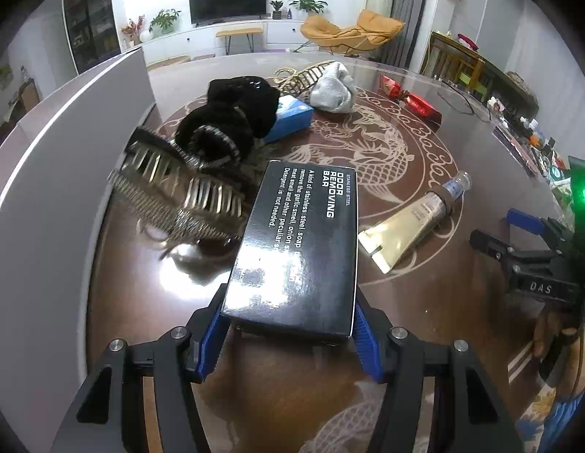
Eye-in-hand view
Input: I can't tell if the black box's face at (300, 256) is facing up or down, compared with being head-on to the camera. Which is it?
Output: up
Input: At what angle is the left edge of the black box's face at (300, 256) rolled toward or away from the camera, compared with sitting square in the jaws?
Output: away by 3°
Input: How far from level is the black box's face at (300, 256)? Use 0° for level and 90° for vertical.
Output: 5°
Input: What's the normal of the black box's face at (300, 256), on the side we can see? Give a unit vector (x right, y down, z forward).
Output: [-0.02, -0.56, -0.83]
